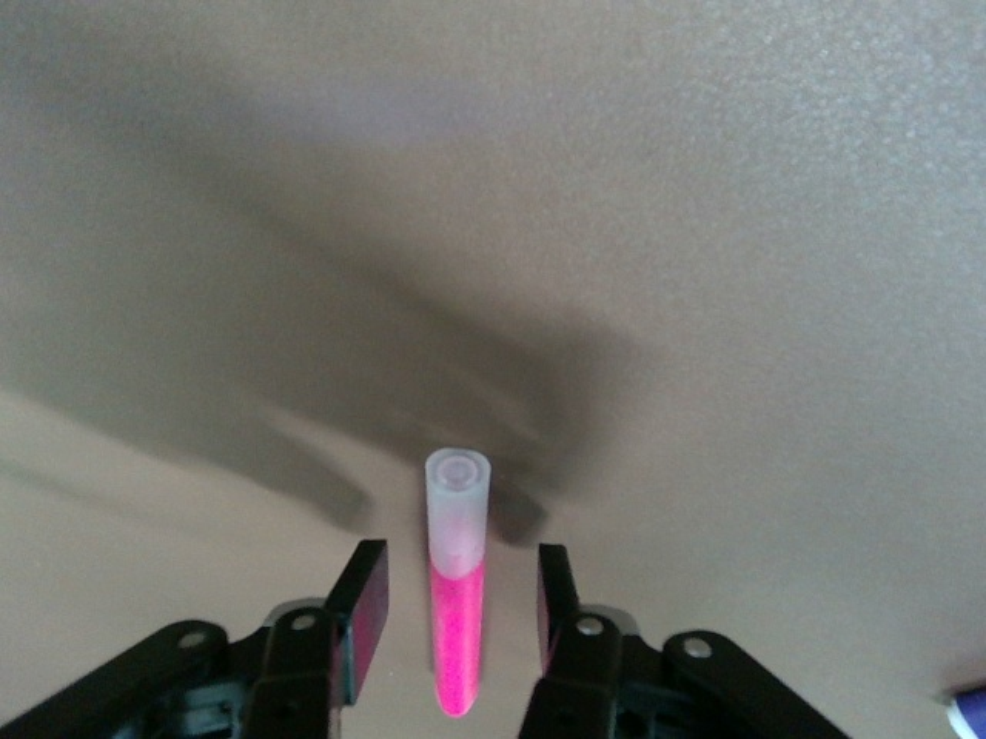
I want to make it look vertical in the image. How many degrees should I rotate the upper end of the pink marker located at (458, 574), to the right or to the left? turn it 1° left
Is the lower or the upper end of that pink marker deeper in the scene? lower
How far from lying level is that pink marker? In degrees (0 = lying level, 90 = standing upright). 2°
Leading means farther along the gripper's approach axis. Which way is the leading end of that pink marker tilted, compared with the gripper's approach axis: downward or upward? down
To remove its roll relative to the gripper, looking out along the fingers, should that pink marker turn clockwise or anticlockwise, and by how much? turn it 5° anticlockwise
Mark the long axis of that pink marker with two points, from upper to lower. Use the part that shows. (460, 448) and (456, 716)
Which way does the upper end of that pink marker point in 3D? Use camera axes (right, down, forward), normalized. x=0.05, y=-0.79, z=-0.61
